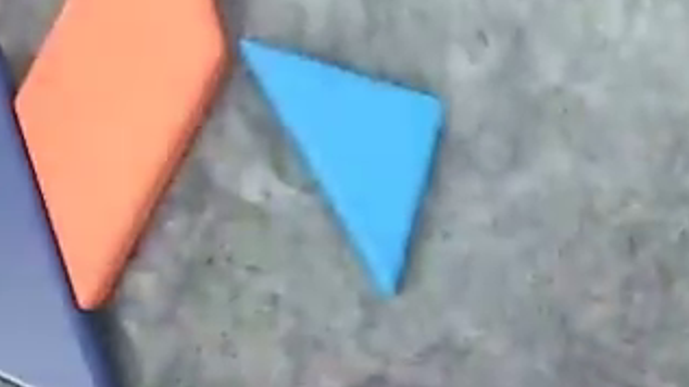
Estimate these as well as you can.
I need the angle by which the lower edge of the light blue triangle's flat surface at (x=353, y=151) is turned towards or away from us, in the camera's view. 7° towards.
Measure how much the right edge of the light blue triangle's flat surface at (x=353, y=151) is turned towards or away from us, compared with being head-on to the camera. 0°.
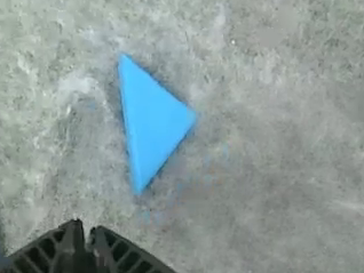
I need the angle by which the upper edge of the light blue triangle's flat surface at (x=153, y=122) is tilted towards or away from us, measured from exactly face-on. 8° away.
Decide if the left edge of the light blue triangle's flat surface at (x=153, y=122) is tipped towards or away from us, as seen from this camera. Towards.
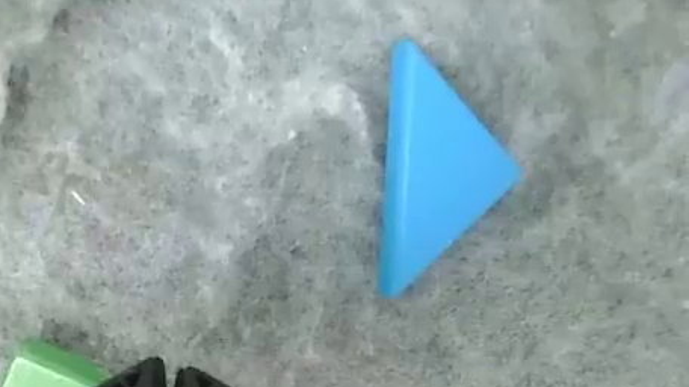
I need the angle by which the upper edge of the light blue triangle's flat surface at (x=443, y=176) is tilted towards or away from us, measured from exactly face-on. 5° towards.
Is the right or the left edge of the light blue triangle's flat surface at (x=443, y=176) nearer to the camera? Left.
